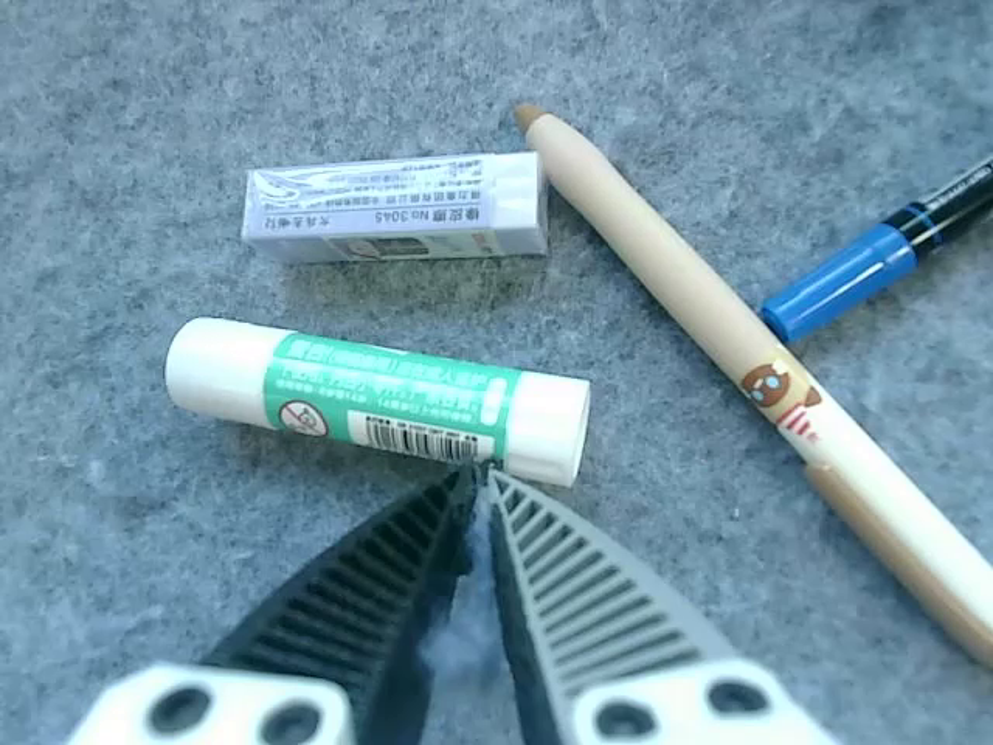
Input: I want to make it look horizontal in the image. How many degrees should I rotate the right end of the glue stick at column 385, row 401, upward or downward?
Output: turn it up by 10°
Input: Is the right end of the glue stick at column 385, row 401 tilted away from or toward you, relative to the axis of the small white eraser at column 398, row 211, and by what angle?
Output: toward by 1°
